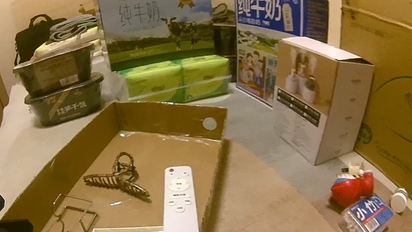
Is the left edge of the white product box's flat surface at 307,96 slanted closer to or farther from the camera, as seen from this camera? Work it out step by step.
Normal (right, down, forward): x=-0.89, y=0.20, z=-0.40
Result: Farther.
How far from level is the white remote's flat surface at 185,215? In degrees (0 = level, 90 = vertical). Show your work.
Normal (right, down, forward): x=-0.03, y=-0.92, z=-0.38
Up: x=0.01, y=-0.89, z=-0.45
Result: 5 degrees.
